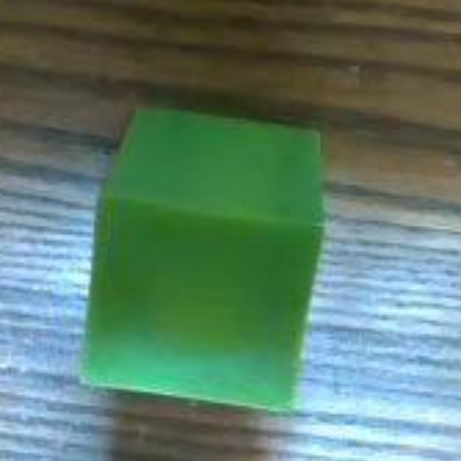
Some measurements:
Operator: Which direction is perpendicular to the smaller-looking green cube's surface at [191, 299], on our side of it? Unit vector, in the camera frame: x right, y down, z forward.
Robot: [-0.02, 0.47, -0.88]
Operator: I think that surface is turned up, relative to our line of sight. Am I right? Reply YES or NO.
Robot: NO
